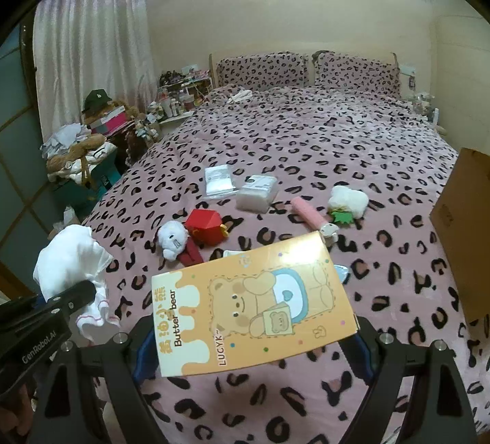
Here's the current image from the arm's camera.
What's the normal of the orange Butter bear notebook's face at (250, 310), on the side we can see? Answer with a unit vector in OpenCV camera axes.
x=-0.14, y=-0.52, z=-0.84
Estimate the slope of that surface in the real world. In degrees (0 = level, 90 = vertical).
12°
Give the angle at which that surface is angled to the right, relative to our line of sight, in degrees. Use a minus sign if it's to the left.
-7
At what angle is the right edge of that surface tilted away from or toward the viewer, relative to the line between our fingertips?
toward by 6°
